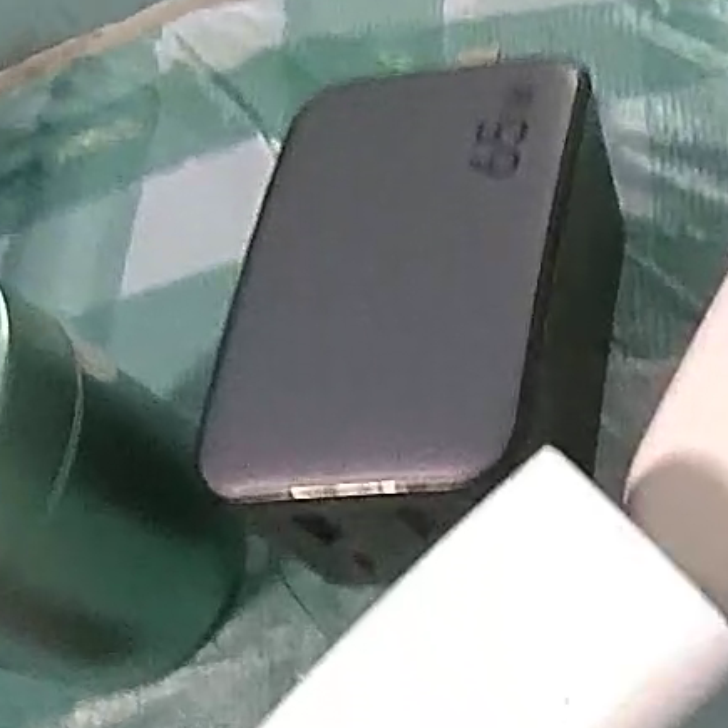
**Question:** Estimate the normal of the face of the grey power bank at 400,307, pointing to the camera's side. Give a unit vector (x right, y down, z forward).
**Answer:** x=-0.35, y=-0.45, z=-0.82

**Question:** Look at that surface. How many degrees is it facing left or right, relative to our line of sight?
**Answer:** 22 deg left.

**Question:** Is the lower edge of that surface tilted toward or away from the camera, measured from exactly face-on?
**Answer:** Toward.

